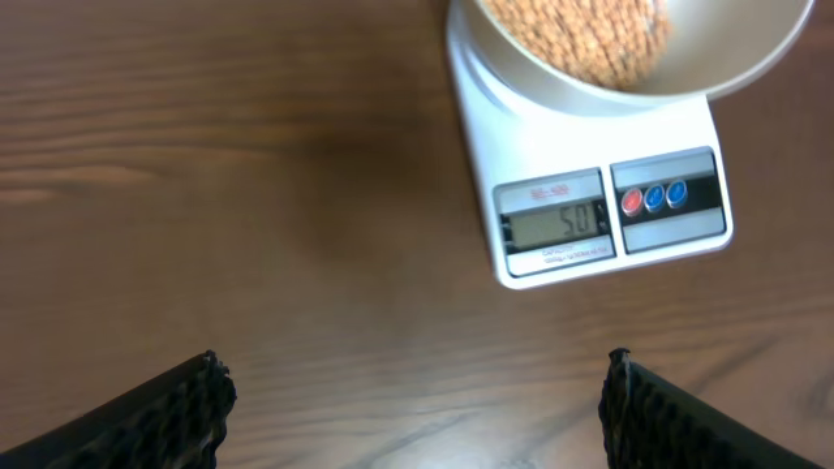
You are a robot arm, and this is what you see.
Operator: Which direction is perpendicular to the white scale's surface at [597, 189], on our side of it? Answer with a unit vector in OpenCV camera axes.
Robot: [0.06, -0.02, -1.00]
